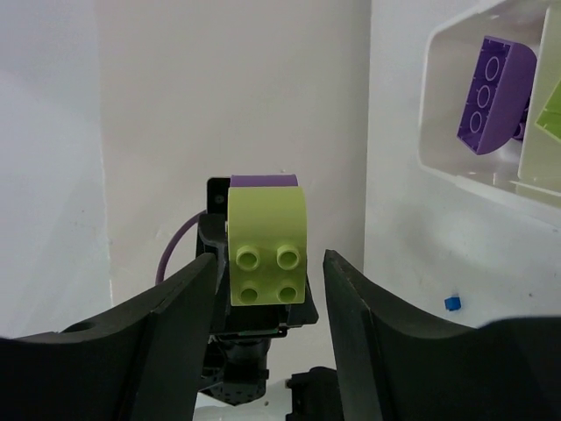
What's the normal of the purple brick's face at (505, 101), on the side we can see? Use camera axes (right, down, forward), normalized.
x=-0.03, y=0.53, z=-0.85
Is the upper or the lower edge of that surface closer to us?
The upper edge.
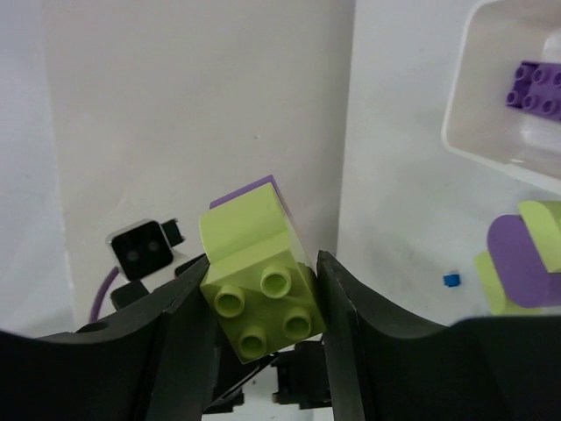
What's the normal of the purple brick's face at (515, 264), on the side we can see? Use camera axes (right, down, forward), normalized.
x=-0.99, y=0.02, z=-0.15
